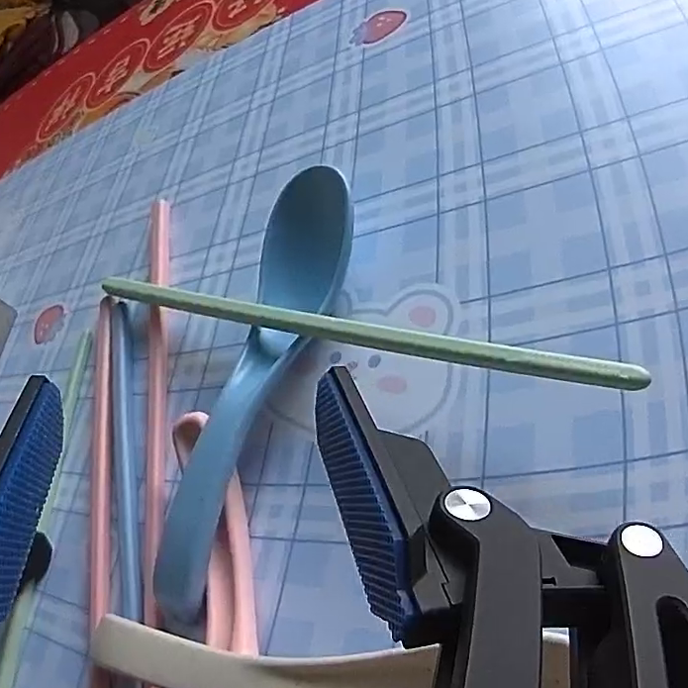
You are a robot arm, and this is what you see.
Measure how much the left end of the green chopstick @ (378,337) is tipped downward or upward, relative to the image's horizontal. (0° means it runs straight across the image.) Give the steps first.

Ends: left (102,284); right (650,380)
Result: up by 10°

